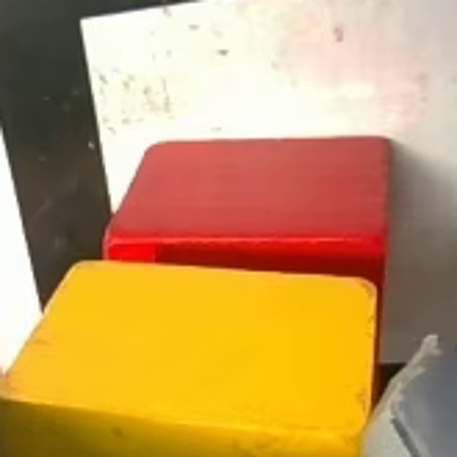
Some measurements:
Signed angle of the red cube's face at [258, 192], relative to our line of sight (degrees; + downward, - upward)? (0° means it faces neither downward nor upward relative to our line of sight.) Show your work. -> Normal (right, down, forward): [-0.02, -0.93, -0.38]
Result: -70
